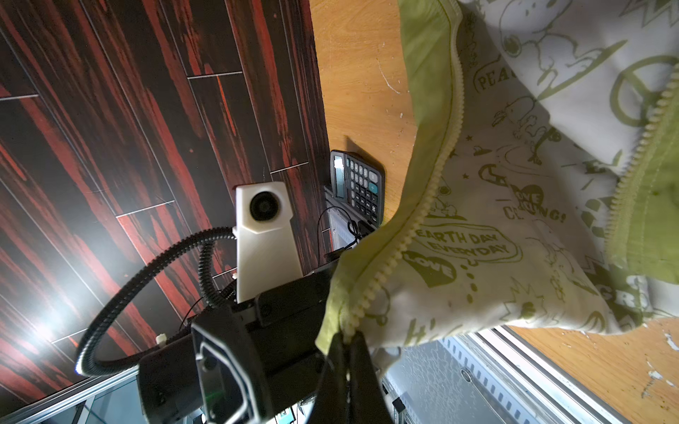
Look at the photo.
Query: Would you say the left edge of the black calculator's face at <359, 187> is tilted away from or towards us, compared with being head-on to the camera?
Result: away from us
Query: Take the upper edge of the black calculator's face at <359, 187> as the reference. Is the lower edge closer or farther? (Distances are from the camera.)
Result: farther
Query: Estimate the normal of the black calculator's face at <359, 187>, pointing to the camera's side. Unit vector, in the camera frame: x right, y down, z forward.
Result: (-0.79, 0.39, -0.47)
